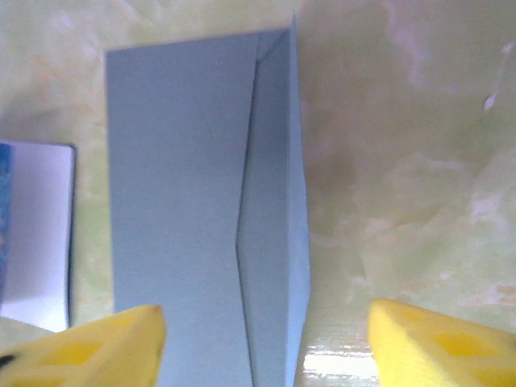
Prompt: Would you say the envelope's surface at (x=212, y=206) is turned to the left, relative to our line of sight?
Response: Yes.

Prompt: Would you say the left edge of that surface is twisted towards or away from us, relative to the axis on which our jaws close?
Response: Away from us.

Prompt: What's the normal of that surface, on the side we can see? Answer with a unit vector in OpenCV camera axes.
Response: (-0.28, 0.06, -0.96)

